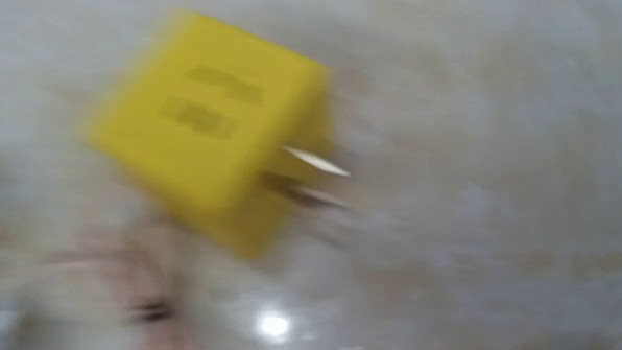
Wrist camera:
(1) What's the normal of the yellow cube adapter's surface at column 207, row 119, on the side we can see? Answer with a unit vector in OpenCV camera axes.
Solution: [-0.09, -0.42, -0.90]
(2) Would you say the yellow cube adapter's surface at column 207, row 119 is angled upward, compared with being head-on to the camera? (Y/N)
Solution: Y
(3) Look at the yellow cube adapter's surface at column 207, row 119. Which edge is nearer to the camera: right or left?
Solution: Right.
